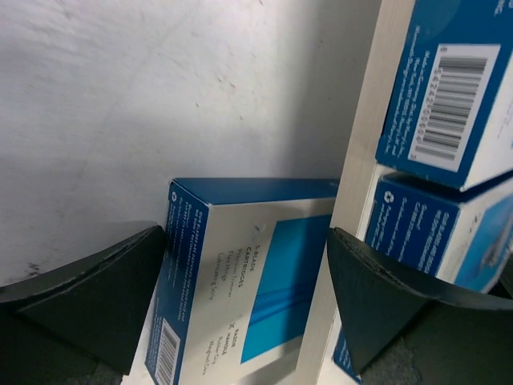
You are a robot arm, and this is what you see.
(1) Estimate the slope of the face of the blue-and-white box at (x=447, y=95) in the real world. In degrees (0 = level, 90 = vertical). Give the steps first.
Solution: Normal (right, down, forward): [-0.72, 0.06, -0.69]
Up: [0.63, 0.35, -0.69]
Result: 87 degrees
